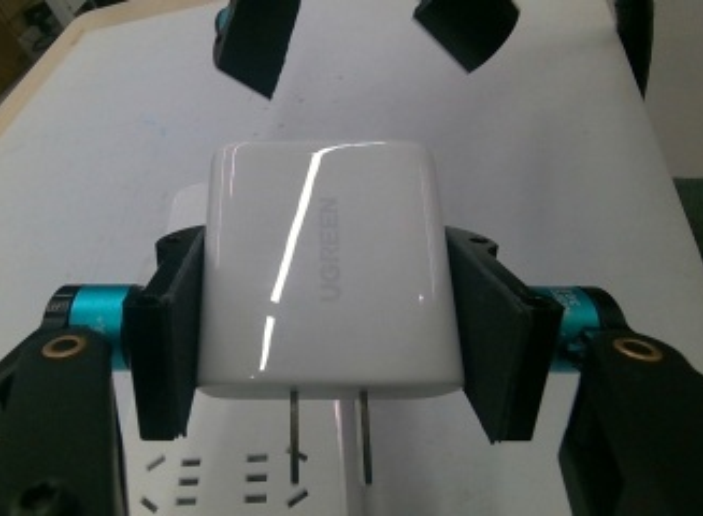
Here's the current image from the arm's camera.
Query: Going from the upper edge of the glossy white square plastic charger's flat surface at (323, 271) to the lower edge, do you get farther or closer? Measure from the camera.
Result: closer
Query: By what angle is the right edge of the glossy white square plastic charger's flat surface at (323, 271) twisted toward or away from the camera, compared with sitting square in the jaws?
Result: 6 deg toward
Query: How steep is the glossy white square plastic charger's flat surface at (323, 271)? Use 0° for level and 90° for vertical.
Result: 21 deg
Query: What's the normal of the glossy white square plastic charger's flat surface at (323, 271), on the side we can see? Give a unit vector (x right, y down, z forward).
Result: x=0.03, y=-0.33, z=-0.94
